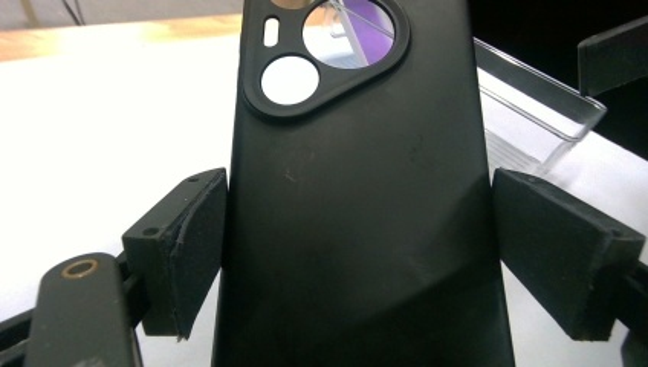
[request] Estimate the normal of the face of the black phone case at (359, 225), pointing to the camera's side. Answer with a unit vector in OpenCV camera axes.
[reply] (-0.05, -0.22, -0.98)
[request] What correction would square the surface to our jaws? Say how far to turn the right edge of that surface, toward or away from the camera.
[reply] turn it away from the camera by 3 degrees
